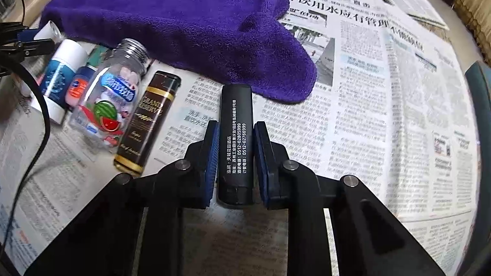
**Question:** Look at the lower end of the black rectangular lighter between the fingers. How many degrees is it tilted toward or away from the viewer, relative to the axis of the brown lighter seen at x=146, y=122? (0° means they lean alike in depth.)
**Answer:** 1° toward the viewer.

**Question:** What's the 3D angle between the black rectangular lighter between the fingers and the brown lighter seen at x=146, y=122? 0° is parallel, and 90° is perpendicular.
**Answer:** 16°.

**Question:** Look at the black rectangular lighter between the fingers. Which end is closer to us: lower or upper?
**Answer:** The lower end.

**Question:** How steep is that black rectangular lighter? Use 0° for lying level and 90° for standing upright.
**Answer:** 0°.

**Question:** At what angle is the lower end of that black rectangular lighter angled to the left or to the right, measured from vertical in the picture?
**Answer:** 0°.

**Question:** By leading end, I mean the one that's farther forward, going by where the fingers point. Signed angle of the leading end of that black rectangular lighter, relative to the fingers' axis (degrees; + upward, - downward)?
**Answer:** 42

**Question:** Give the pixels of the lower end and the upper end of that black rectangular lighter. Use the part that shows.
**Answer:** x=236, y=205 and x=236, y=84

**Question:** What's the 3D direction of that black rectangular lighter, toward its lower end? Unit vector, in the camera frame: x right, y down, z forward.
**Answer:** (0.02, 0.96, -0.26)

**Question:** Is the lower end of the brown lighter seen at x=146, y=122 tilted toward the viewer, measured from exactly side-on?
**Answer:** Yes.

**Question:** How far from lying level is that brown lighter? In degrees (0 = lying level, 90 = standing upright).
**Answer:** 0°.

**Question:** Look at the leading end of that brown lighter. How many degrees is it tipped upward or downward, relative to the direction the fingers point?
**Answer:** 43° upward.

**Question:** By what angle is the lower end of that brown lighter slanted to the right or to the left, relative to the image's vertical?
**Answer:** 24° to the left.

